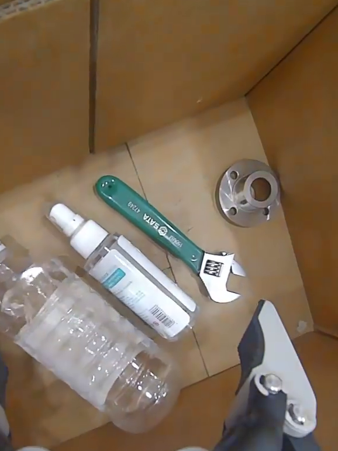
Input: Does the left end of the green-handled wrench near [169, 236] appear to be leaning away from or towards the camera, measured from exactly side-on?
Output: Towards
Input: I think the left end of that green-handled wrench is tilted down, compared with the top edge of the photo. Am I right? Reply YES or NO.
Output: NO
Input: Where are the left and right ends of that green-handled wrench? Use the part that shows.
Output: [98, 179] and [241, 294]
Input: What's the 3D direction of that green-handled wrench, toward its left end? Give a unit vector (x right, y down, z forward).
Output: x=-0.76, y=-0.61, z=-0.21
